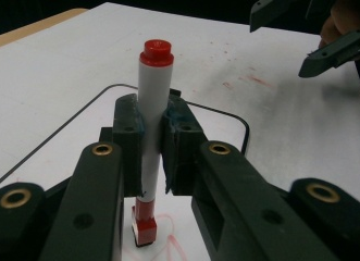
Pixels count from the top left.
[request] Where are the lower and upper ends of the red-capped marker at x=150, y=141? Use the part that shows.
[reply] x=142, y=246 and x=158, y=39
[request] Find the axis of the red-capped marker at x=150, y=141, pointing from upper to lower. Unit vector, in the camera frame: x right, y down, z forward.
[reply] x=-0.12, y=0.89, z=0.43
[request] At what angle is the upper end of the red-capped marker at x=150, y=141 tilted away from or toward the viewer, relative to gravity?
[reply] Away from the viewer by 15°
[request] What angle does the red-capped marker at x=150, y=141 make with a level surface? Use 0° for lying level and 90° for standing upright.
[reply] 75°
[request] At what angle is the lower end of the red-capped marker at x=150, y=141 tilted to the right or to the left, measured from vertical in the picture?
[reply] To the left by 4°
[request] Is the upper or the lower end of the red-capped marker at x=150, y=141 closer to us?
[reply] The upper end
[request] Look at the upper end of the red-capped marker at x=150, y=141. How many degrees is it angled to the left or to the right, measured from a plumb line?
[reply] 0°
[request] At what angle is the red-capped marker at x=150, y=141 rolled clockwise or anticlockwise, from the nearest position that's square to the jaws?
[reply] Clockwise by 2°
